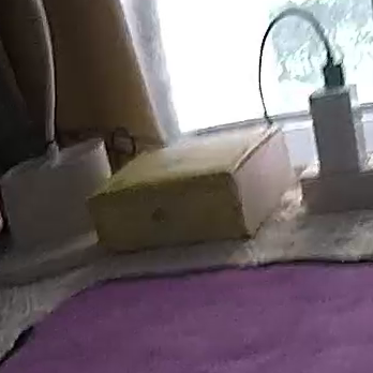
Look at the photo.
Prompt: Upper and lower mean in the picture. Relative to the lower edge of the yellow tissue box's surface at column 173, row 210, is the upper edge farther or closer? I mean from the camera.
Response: closer

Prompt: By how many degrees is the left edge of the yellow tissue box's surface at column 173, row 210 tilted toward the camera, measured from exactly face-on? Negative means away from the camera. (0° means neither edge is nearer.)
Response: -30

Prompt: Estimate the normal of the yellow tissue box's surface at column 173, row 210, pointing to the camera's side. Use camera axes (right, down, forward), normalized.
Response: [-0.45, 0.31, -0.84]

